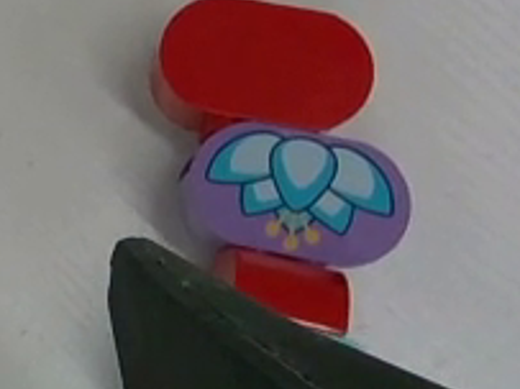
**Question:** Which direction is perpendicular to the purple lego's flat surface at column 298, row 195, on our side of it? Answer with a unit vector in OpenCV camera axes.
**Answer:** [0.19, -0.12, -0.97]

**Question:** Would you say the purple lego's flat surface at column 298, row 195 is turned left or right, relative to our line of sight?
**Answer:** right

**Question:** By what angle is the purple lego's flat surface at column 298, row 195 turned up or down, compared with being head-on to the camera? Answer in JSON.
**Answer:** {"direction": "up", "degrees": 7}

